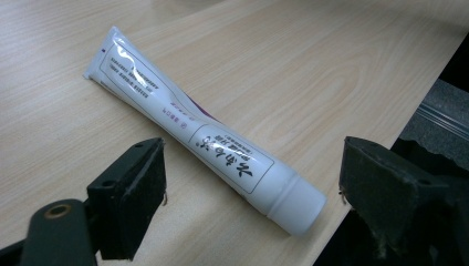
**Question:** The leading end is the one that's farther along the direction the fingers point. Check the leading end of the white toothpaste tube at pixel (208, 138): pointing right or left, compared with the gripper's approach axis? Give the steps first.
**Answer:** Ends: left (95, 46); right (312, 223)
Axis, right to left (right, down, forward): x=-0.75, y=-0.56, z=0.35
Fingers: x=0.00, y=-0.30, z=0.95
Result: left

